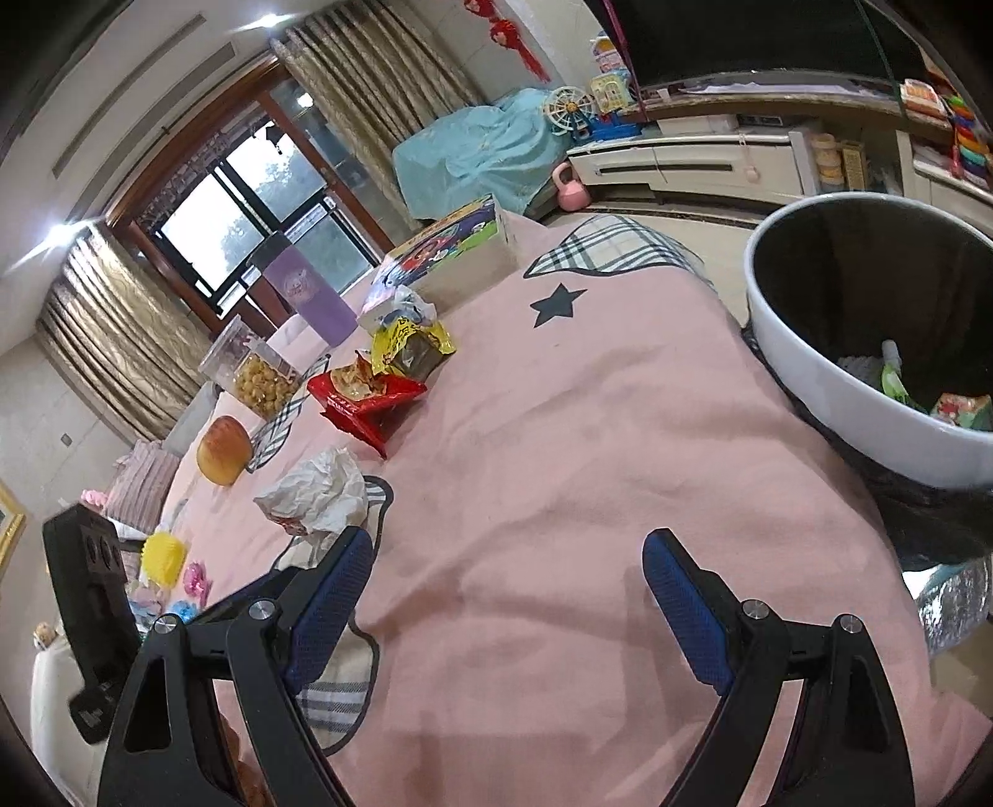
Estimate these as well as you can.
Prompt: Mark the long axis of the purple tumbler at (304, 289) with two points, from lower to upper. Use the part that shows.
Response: (348, 336) and (263, 241)

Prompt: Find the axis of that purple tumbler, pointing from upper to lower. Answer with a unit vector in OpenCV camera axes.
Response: [0.52, 0.64, 0.57]

